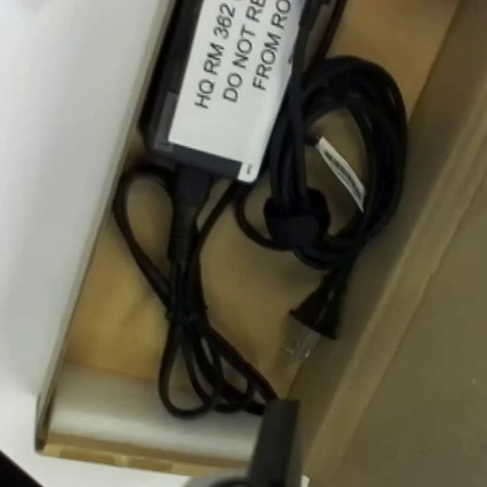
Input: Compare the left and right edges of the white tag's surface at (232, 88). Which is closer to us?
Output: Left.
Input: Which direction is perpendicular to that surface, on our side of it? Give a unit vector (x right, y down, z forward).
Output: (0.21, 0.27, -0.94)
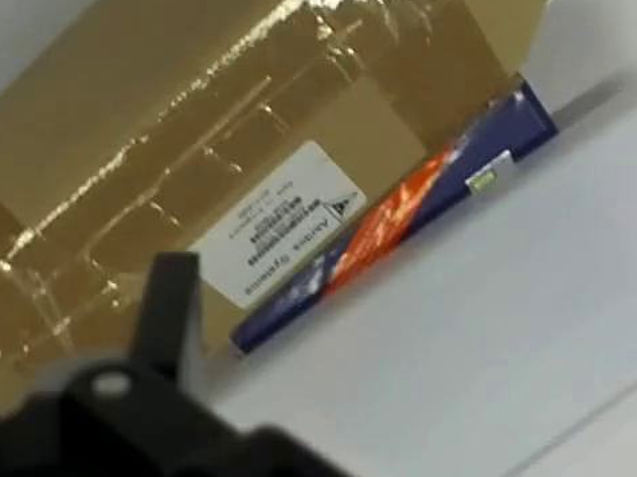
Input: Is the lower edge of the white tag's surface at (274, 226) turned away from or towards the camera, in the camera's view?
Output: Away.
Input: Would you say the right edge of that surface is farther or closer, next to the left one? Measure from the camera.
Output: Farther.
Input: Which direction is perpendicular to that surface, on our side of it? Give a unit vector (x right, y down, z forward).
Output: (0.44, 0.56, -0.70)
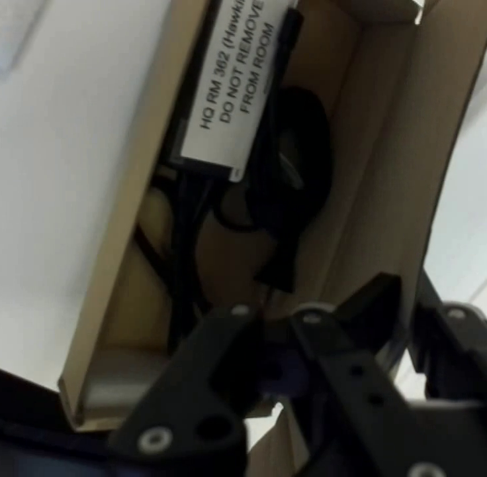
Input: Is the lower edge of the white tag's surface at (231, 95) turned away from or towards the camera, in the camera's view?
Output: Away.
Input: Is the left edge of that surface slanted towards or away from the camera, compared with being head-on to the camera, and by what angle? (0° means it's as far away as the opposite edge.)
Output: Towards by 26 degrees.
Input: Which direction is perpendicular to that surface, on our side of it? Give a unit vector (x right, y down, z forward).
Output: (0.45, 0.41, -0.79)
